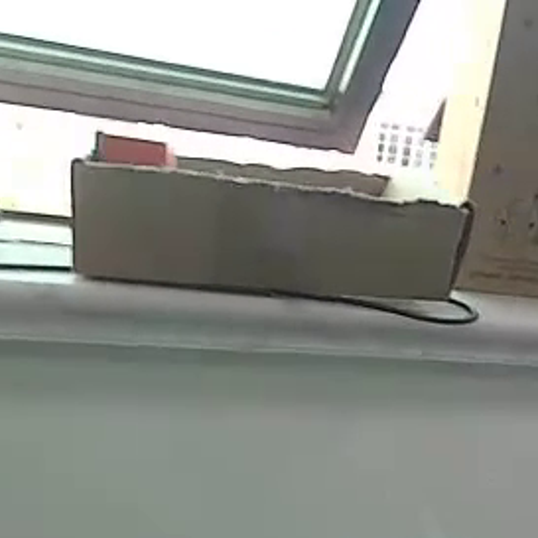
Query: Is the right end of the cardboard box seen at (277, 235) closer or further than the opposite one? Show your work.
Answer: Ends: right (467, 247); left (72, 222)
Axis, left to right (right, down, forward): (0.98, 0.03, 0.20)
Result: further
